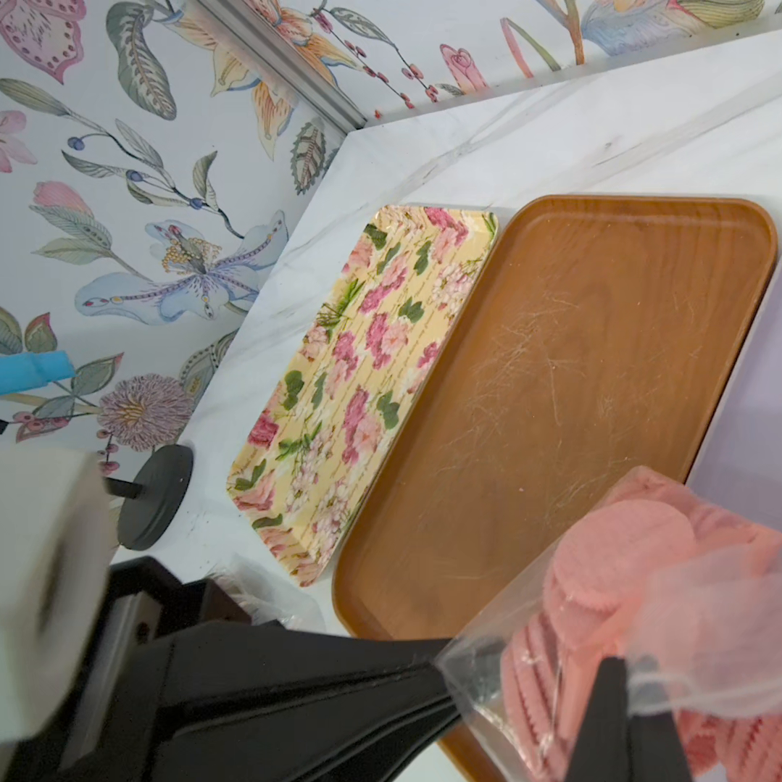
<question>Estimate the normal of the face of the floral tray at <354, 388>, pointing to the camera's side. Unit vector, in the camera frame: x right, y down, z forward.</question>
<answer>[-0.78, -0.39, -0.49]</answer>
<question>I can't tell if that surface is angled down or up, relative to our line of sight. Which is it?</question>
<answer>up</answer>
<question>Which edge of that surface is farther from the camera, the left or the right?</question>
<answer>left</answer>
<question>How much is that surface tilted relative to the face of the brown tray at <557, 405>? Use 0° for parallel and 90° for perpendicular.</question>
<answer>0 deg</answer>
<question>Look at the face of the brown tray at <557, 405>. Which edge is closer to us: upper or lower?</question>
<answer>lower</answer>
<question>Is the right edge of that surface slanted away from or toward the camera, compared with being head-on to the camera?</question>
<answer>toward</answer>
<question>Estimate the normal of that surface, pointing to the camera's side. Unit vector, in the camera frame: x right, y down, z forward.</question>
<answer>[-0.78, -0.39, -0.49]</answer>
